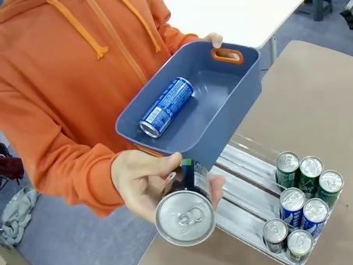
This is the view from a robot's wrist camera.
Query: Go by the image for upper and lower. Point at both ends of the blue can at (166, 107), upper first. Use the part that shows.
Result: (188, 81) and (145, 133)
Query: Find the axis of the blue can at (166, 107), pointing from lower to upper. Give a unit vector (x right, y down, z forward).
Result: [0.56, -0.74, 0.36]
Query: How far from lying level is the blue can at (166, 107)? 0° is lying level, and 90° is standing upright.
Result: 2°
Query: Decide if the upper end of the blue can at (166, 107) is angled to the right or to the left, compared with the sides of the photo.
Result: right
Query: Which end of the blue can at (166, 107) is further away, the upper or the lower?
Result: upper
